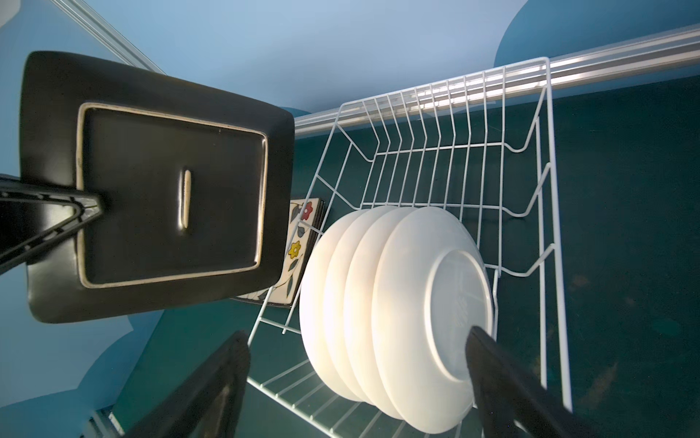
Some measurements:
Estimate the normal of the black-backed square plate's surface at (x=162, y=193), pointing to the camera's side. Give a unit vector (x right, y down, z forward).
[0.51, 0.10, -0.85]
